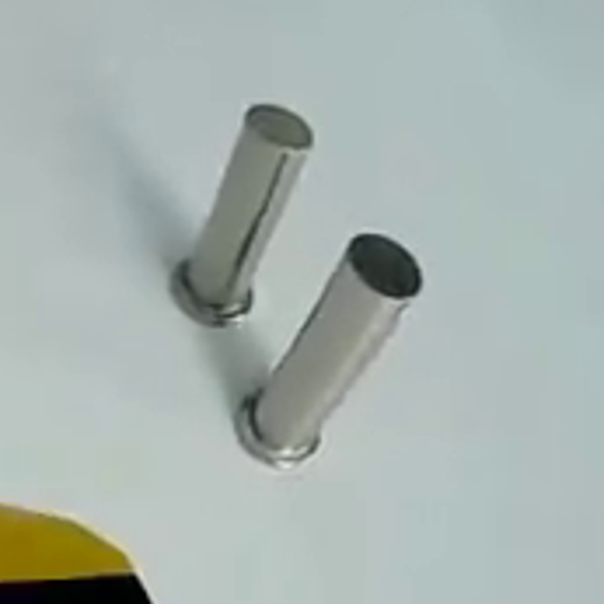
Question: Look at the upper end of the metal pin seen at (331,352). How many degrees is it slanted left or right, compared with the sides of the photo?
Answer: 33 deg right

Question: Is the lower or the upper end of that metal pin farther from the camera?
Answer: Lower

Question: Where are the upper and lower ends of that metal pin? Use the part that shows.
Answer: (396,243) and (257,457)

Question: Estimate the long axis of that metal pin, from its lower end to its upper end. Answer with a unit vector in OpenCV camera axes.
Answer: [0.39, -0.68, -0.62]

